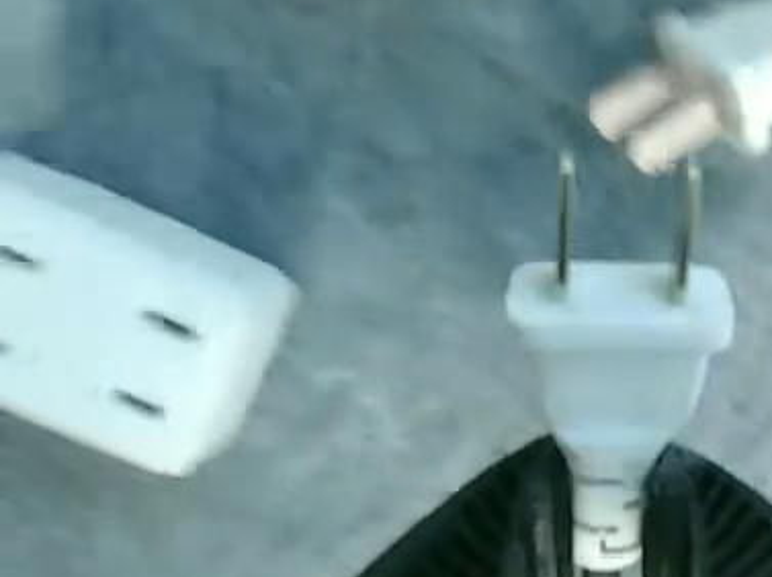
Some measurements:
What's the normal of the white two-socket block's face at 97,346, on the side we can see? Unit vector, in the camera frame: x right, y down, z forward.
x=-0.16, y=0.22, z=-0.96
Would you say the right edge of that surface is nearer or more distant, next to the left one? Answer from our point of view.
Nearer.
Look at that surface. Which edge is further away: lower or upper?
The lower edge.
